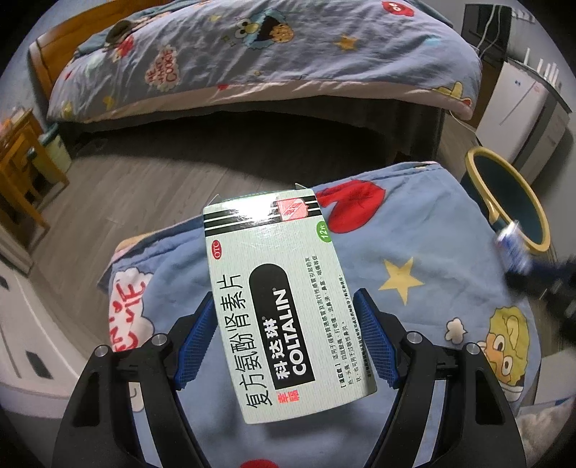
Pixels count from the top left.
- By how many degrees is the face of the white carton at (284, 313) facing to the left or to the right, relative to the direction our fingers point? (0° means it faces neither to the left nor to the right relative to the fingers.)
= 5° right
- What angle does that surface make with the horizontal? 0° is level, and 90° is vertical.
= 6°
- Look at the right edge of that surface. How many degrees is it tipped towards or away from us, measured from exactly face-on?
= 4° away
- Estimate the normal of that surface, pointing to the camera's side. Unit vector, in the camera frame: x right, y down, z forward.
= (0.08, -0.43, -0.90)
